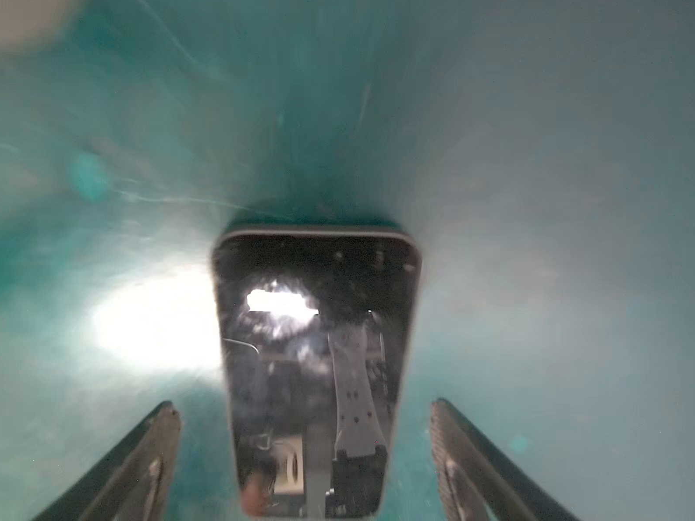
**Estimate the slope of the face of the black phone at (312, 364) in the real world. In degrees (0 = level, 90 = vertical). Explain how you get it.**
Normal (right, down, forward): [0.15, 0.37, -0.92]
Up: [0.13, 0.38, -0.92]
Result: 1 degree

